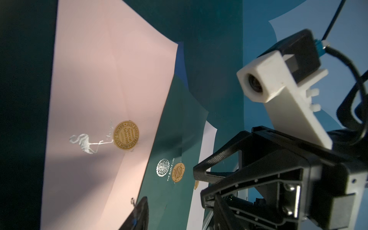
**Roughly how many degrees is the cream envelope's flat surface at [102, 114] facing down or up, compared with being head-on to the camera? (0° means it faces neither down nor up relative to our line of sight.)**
0 degrees.

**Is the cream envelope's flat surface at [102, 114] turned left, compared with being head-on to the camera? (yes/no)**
No.

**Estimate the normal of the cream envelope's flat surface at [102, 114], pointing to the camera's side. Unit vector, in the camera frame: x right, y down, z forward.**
x=0.80, y=0.02, z=-0.60

